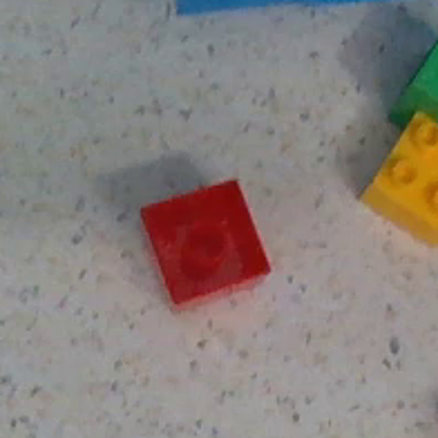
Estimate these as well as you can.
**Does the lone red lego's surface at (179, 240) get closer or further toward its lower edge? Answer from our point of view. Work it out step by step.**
Normal (right, down, forward): [0.11, -0.20, -0.97]
Result: Closer.

